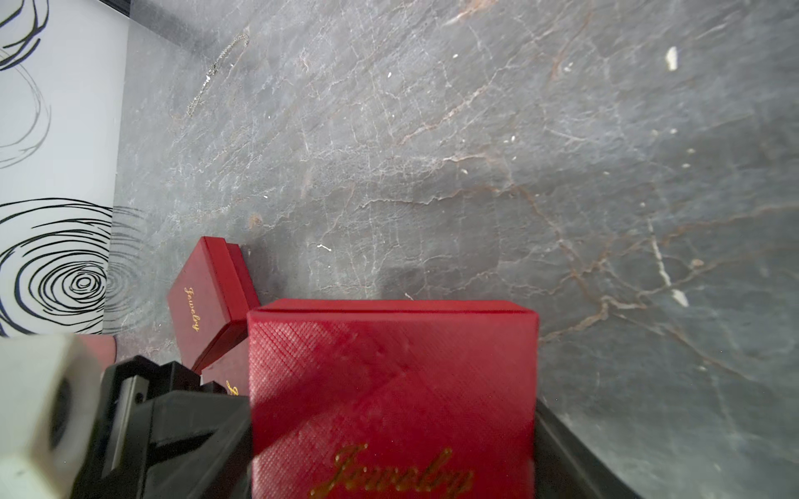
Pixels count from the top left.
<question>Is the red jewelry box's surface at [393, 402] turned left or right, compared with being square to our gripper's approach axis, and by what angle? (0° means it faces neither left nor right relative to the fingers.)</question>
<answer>1 deg left</answer>
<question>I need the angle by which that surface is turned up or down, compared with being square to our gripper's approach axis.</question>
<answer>29 deg up</answer>
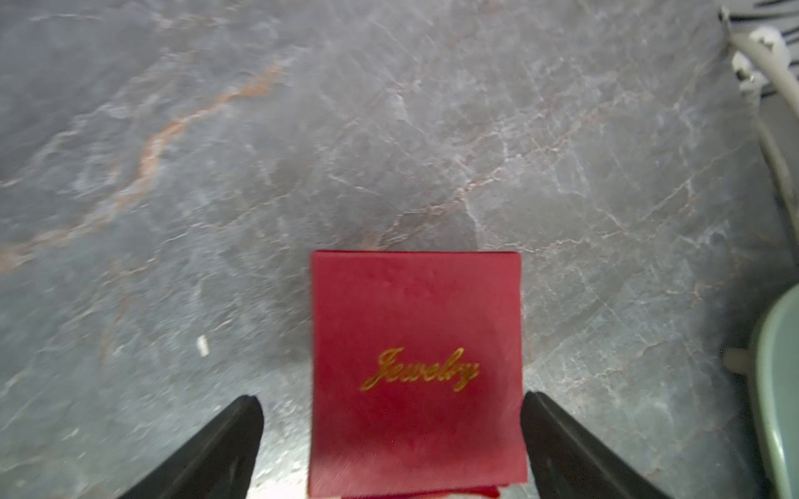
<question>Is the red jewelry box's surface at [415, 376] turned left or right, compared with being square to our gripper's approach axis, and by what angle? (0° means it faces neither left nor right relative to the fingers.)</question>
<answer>8 deg right</answer>
